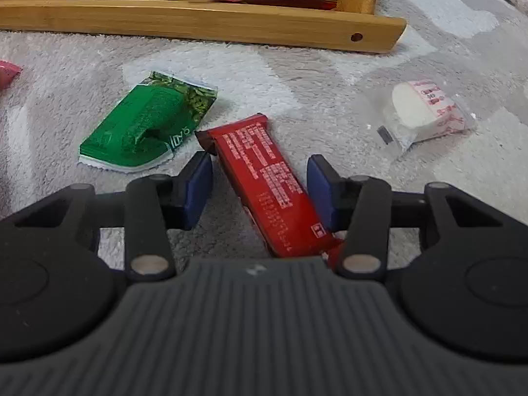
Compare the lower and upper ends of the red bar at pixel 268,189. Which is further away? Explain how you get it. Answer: Ends: upper 227,115; lower 311,261
Axis, lower to upper (right, down, forward): (-0.44, -0.81, 0.39)
Result: the upper end
